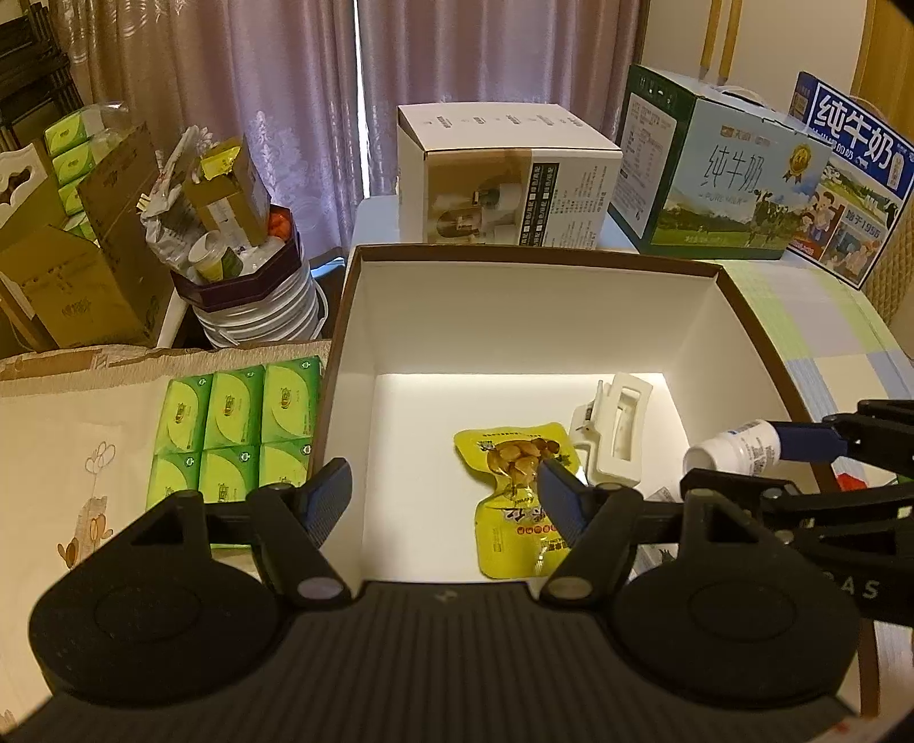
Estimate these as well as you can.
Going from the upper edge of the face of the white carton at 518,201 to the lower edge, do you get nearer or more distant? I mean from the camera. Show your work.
Normal (right, down, forward): (0.27, 0.76, -0.59)
Result: more distant
